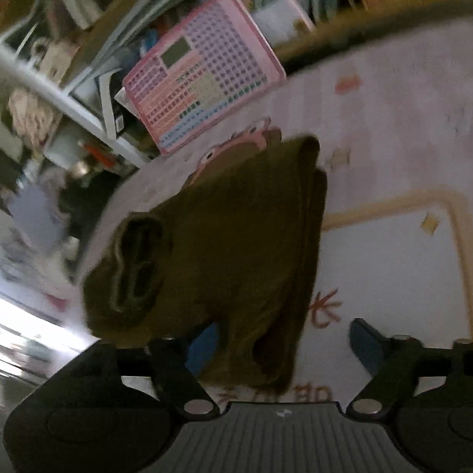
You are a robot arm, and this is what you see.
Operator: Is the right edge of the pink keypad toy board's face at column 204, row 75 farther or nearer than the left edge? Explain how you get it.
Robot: Normal (right, down, forward): x=-0.42, y=0.52, z=-0.74
Result: Nearer.
